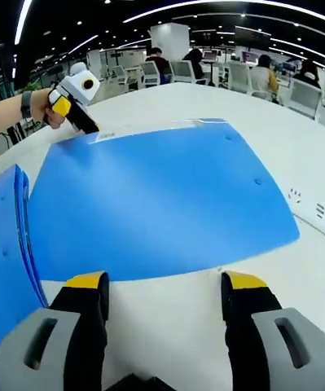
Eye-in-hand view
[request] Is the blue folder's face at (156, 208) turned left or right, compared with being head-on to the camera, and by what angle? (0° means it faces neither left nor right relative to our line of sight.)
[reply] 7 degrees left
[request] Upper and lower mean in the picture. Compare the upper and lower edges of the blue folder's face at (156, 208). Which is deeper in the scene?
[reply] upper
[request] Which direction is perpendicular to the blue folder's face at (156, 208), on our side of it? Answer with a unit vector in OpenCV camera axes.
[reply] (-0.07, -0.68, -0.73)
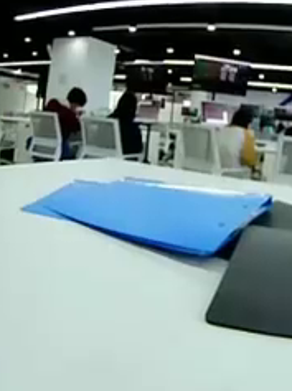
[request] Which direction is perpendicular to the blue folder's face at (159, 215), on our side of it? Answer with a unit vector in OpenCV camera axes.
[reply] (-0.06, -0.95, -0.32)
